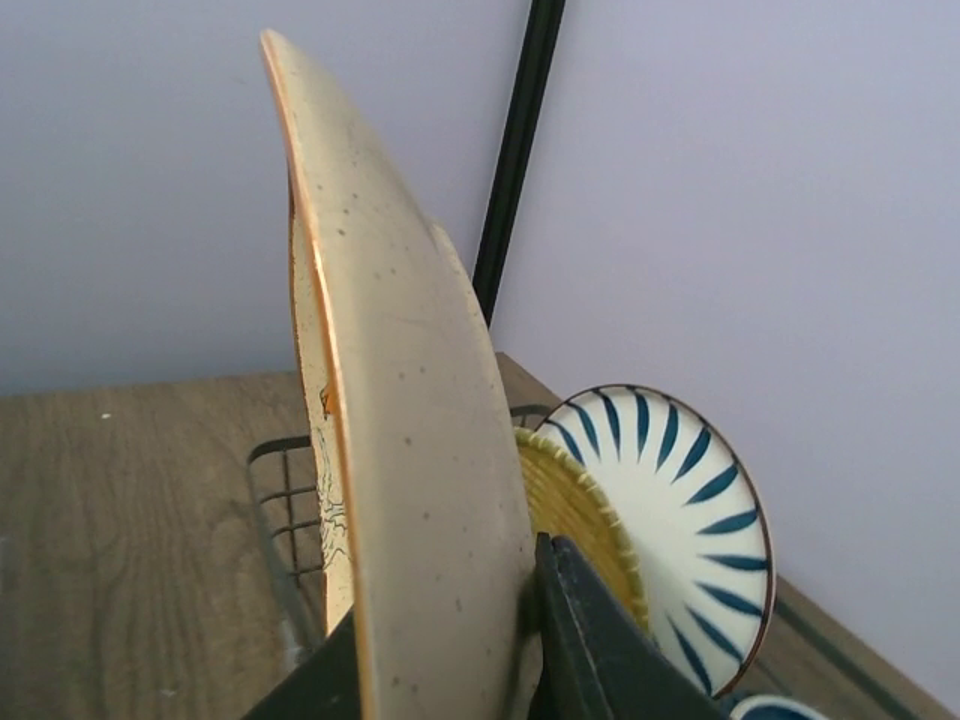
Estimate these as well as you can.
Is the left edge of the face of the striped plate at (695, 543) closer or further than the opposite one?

Further

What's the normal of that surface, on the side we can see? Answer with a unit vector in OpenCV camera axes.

(-0.78, -0.13, -0.61)

